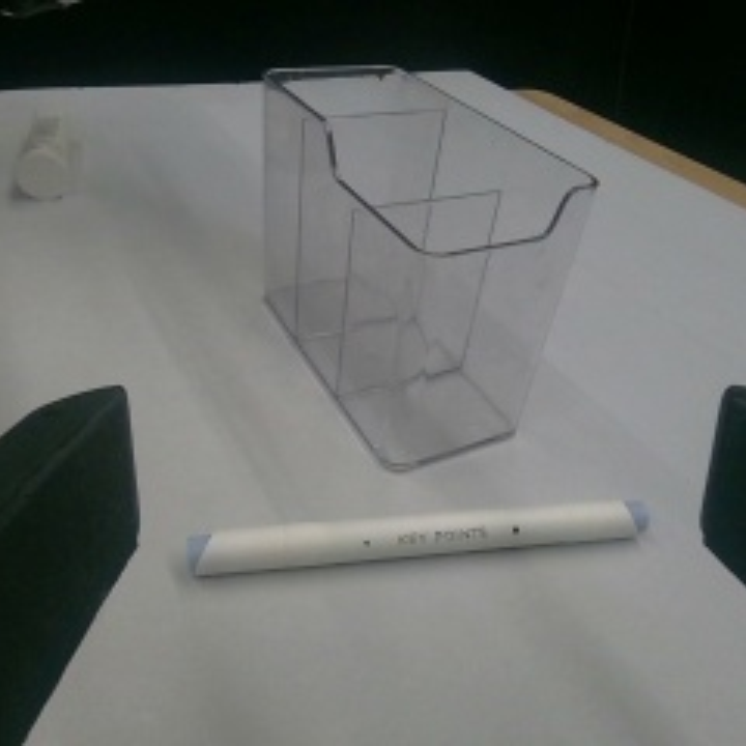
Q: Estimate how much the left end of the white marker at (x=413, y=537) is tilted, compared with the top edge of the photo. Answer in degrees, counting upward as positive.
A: -5
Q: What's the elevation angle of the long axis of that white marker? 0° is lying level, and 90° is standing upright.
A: 0 degrees.
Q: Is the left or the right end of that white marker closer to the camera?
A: The left end.
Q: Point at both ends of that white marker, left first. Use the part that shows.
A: (x=188, y=556) and (x=648, y=517)
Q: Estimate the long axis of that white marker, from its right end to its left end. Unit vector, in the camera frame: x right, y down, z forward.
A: (-0.97, 0.03, -0.24)
